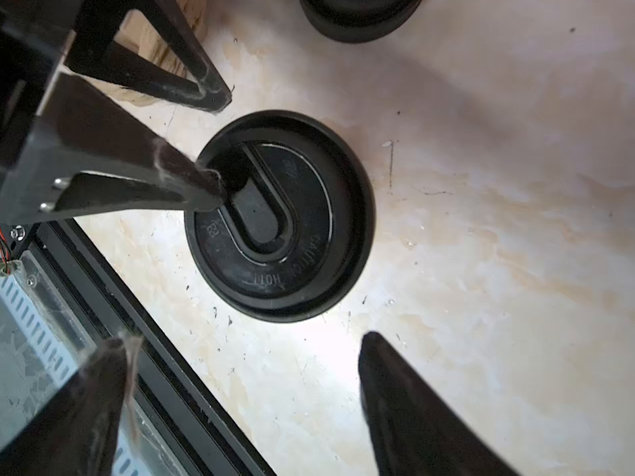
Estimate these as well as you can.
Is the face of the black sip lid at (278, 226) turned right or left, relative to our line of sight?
left
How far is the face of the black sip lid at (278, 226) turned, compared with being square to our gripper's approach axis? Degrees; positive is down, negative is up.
-28
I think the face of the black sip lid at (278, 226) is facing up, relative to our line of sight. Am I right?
no
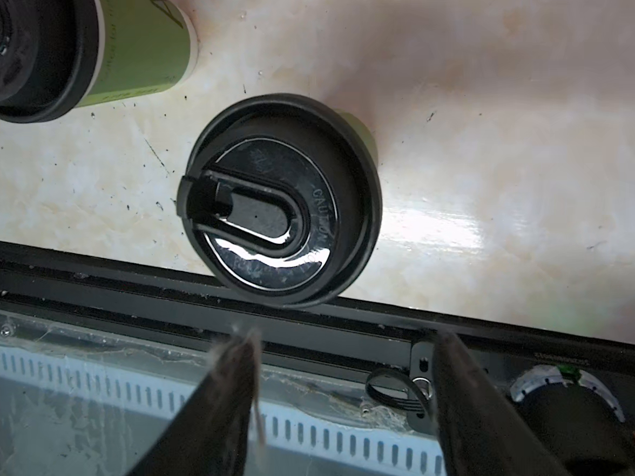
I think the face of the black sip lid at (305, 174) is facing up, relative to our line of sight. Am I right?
no
